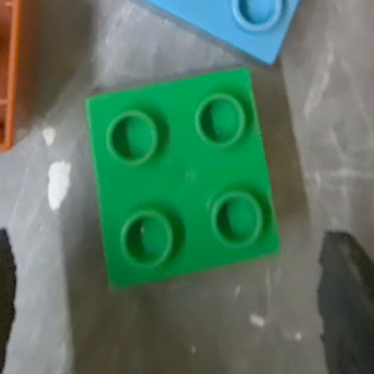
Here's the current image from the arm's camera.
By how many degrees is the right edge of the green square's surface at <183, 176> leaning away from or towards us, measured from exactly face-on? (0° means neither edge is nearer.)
7 deg away from us.
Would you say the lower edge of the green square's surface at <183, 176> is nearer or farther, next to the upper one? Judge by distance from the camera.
Farther.
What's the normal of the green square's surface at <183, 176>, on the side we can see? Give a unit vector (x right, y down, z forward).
[0.12, 0.18, -0.98]
